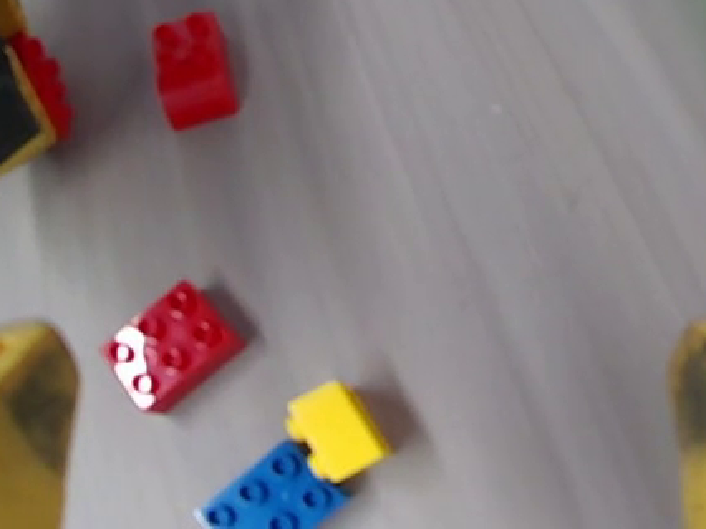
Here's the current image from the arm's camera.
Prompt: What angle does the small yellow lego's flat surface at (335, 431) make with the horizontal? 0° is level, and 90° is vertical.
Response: 2°

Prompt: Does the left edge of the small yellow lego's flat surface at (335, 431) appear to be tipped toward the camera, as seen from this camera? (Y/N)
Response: N

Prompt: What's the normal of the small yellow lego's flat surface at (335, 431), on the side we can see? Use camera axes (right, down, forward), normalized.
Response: [-0.18, -0.27, -0.94]

